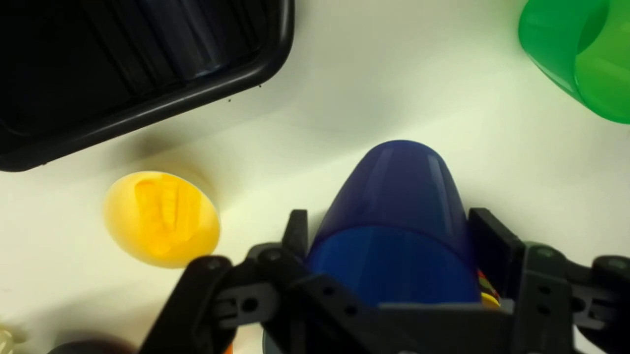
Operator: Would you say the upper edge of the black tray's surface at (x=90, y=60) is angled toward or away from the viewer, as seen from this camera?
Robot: Toward the viewer
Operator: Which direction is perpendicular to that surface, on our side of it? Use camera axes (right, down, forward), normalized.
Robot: x=-0.01, y=0.47, z=-0.88
